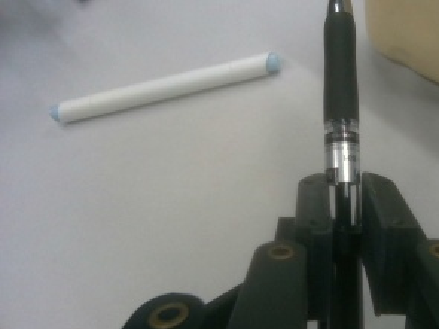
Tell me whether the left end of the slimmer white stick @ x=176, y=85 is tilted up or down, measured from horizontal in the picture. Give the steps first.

Ends: left x=50, y=115; right x=279, y=61
Result: Down.

